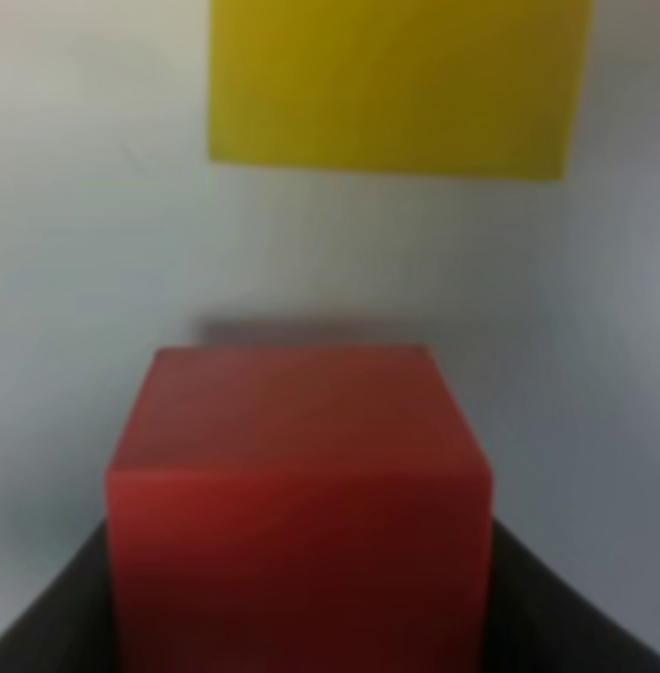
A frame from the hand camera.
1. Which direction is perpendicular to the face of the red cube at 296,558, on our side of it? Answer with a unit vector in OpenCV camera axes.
x=0.06, y=0.31, z=-0.95
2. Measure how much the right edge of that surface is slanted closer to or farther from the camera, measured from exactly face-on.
Farther by 1°
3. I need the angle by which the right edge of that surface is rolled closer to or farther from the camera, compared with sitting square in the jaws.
Closer by 3°
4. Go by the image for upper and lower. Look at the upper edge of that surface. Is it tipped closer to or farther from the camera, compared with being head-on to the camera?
Closer
